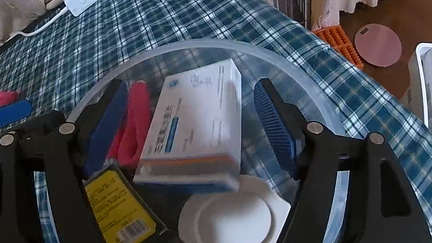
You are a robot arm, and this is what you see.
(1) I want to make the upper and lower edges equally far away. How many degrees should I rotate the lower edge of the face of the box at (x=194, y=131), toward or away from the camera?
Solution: turn it 34 degrees away from the camera
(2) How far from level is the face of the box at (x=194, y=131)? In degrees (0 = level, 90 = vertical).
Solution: 12 degrees
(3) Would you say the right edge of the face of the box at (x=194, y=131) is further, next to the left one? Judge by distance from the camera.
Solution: no
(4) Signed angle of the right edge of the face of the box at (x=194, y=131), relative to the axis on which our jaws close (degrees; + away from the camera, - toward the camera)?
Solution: -20
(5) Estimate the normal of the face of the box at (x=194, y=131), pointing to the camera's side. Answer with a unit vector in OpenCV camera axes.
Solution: x=-0.28, y=-0.56, z=-0.78
